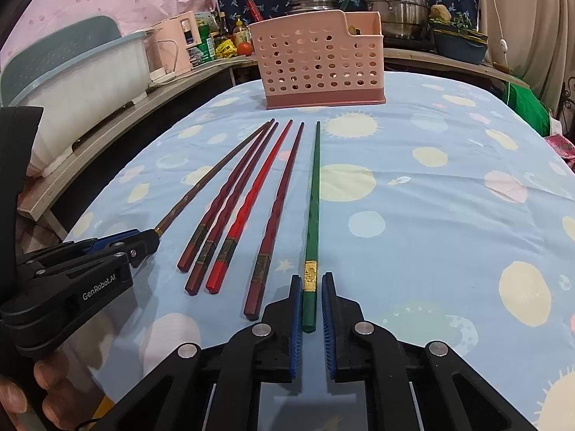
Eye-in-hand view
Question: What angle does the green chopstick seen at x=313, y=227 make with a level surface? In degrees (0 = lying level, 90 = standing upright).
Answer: 0 degrees

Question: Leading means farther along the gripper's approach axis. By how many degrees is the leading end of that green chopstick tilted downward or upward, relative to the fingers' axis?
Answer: 32 degrees up

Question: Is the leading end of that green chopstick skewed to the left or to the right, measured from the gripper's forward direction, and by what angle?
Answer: 3 degrees right

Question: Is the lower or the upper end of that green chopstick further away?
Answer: upper

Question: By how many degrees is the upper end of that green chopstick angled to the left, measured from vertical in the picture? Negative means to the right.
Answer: -3

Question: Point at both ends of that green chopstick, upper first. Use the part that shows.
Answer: x=318, y=121 and x=307, y=333

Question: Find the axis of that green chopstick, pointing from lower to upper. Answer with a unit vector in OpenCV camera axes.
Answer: (0.11, -0.70, 0.70)

